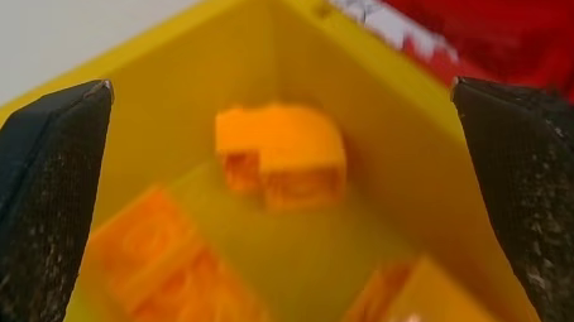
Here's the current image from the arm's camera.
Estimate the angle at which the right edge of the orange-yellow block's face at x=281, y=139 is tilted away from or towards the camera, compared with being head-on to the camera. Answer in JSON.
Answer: {"direction": "towards", "degrees": 6}
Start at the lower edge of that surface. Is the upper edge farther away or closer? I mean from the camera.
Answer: Farther away.
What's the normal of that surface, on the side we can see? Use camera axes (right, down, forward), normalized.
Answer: x=-0.08, y=-0.52, z=-0.85
